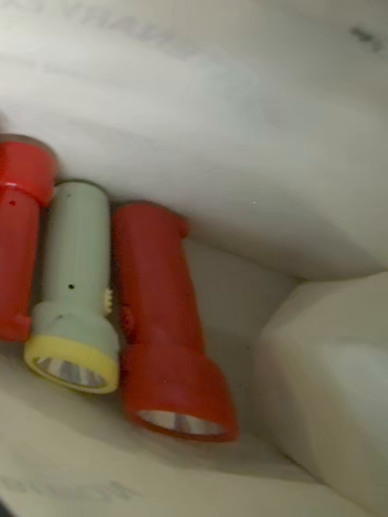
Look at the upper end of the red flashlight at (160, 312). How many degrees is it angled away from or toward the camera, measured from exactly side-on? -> 27° away from the camera
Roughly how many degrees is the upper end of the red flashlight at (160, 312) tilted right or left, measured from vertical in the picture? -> 12° left
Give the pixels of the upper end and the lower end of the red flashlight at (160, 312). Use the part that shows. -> (137, 203) and (186, 438)
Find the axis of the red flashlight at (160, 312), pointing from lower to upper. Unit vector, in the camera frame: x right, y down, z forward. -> x=-0.11, y=-0.86, z=0.51
